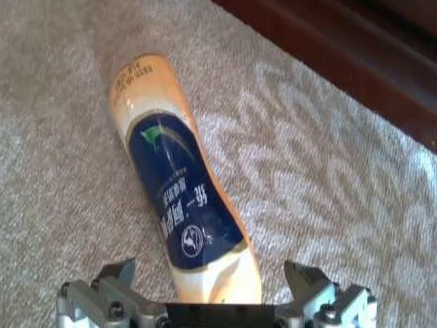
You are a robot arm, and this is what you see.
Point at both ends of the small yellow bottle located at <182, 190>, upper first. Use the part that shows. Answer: <128, 63> and <237, 320>
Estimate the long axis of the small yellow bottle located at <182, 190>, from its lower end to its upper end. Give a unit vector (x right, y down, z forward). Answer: [-0.50, -0.78, 0.38]
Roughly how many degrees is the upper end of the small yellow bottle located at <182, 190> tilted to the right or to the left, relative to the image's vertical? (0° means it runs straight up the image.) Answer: to the left by 23 deg
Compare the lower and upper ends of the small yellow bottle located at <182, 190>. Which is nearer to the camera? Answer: the lower end
